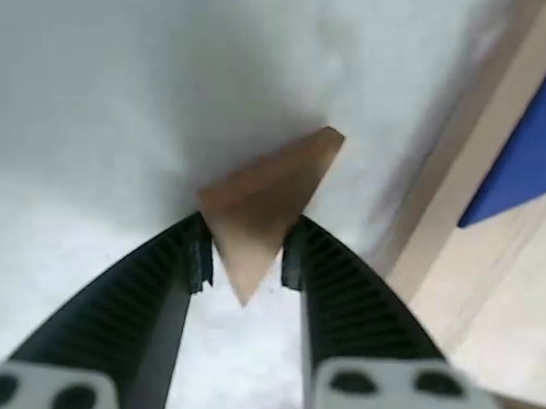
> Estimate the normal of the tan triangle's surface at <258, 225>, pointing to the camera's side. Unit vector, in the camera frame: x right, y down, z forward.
(0.22, 0.36, -0.91)
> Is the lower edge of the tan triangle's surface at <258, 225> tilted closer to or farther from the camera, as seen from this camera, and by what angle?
24 degrees farther from the camera.
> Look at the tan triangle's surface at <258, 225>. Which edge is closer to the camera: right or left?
The left edge.
